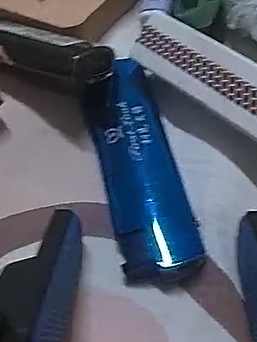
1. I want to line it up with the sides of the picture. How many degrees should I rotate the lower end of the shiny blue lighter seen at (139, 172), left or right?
Turn it left by 16°
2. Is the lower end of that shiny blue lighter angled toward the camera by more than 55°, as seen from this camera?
No
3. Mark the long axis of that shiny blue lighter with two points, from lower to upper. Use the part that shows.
(172, 282) and (108, 61)
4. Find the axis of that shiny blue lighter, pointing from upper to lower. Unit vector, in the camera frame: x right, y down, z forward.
x=0.22, y=0.81, z=-0.55
